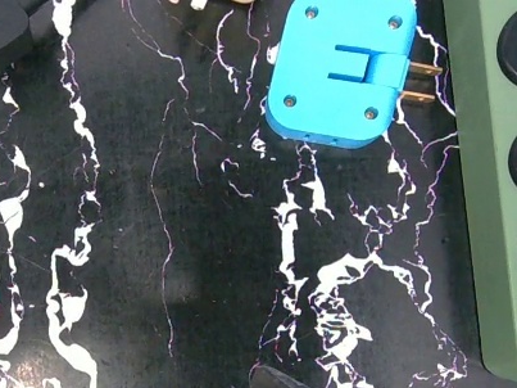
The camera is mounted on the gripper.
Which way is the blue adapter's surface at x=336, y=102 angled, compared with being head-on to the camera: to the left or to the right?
To the right.

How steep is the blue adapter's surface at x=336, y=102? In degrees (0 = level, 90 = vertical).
0 deg.

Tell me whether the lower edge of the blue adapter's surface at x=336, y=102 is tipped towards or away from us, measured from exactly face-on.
Towards us.

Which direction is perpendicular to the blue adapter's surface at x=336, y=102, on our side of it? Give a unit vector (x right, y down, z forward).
x=0.09, y=-0.16, z=-0.98

